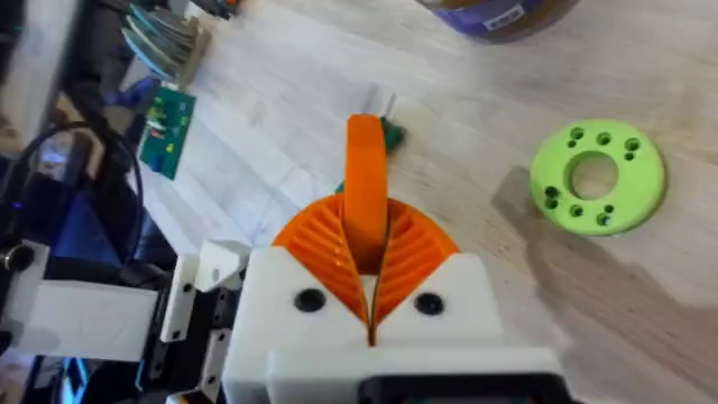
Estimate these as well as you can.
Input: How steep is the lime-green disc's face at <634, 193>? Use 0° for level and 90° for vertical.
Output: 1 degree
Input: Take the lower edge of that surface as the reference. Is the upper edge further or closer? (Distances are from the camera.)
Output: further
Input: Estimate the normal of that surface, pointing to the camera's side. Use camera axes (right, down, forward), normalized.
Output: [-0.64, -0.15, -0.75]
